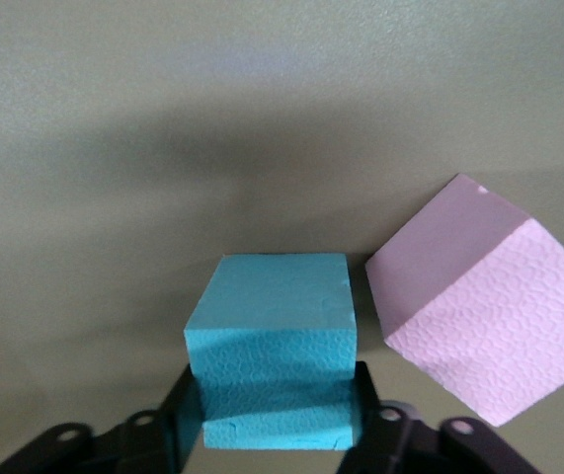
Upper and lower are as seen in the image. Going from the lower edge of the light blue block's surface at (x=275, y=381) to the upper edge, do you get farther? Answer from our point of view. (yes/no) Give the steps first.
Normal (right, down, forward): (-0.09, 0.34, -0.94)
Result: No.
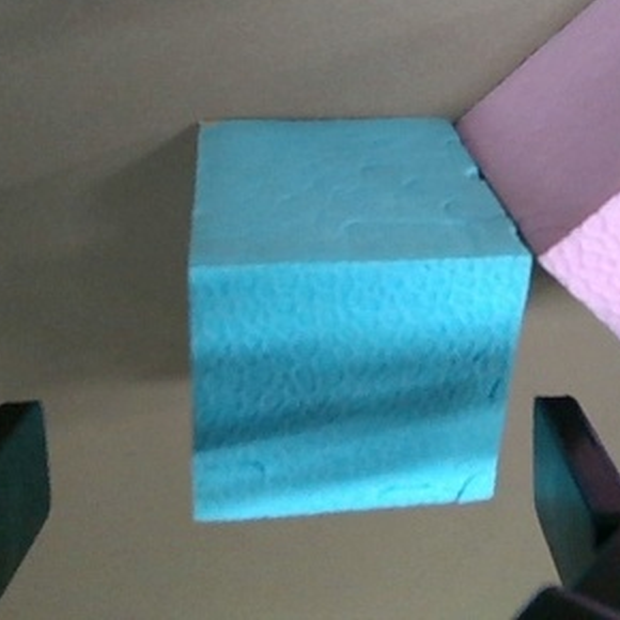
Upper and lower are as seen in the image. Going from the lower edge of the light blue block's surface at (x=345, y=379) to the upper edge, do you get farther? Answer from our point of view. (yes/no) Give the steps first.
Normal (right, down, forward): (0.08, 0.58, -0.81)
Result: No.
